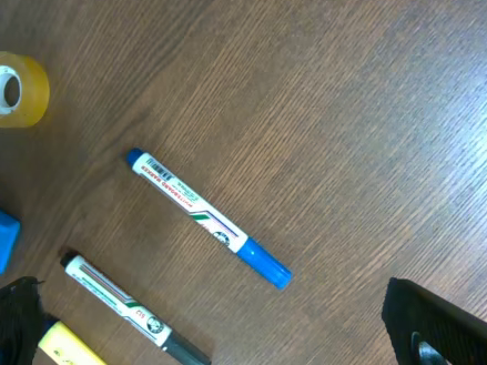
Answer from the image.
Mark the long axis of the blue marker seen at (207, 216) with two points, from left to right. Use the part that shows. (129, 151) and (288, 283)
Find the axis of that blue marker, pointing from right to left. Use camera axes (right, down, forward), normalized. x=-0.78, y=-0.63, z=0.00
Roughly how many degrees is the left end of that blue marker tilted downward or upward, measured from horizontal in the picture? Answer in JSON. {"direction": "up", "degrees": 40}
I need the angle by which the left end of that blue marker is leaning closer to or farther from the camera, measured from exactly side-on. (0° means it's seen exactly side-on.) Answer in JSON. {"direction": "farther", "degrees": 1}
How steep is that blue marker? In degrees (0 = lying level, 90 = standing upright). 1 degree
